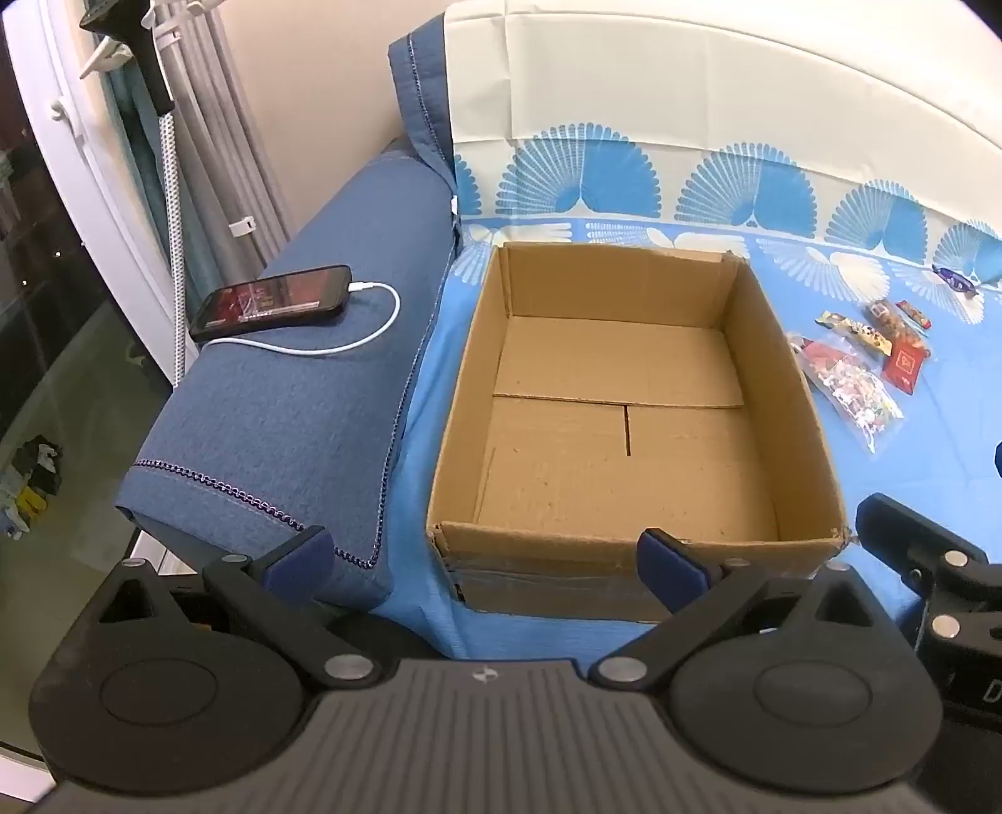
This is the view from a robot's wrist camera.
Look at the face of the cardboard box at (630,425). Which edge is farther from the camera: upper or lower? The upper edge.
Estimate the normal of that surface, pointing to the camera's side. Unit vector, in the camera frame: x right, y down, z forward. x=-0.08, y=-0.66, z=-0.75
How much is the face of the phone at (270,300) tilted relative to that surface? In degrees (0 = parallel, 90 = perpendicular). 4 degrees.
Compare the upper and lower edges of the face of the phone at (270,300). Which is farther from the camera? The upper edge.
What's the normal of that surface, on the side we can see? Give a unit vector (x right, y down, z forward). x=-0.01, y=-0.65, z=-0.76
